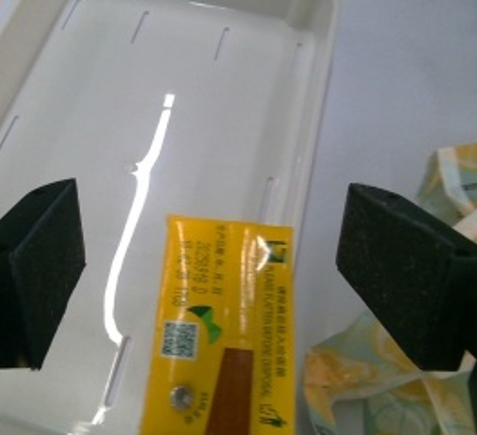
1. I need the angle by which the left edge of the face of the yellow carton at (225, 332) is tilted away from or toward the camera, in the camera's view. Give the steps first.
Normal (right, down, forward): (0.16, -0.37, -0.91)
Result: toward by 8 deg
